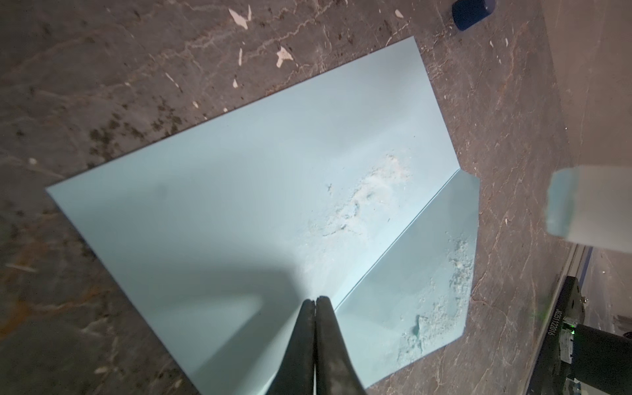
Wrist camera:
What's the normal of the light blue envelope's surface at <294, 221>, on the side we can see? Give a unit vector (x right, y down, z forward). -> (0.49, -0.03, -0.87)
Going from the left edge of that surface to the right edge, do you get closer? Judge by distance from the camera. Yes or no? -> no
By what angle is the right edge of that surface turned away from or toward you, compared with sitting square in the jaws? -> away from me by 28 deg
